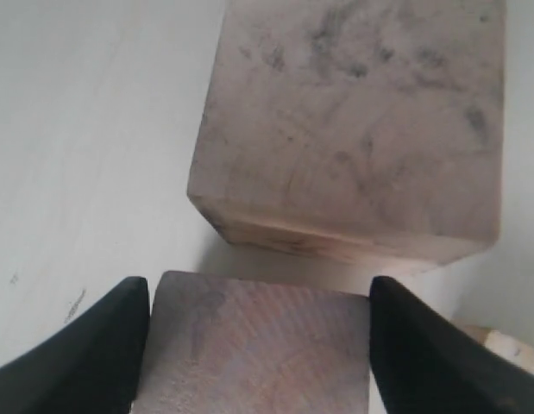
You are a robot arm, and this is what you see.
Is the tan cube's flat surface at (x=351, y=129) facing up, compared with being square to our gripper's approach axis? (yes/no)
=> yes
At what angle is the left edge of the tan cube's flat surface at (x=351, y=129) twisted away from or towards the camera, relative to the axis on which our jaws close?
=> 7° away from the camera
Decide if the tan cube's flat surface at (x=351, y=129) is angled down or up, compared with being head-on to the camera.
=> up
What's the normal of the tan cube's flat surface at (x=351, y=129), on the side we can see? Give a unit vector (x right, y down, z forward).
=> (-0.07, -0.23, -0.97)
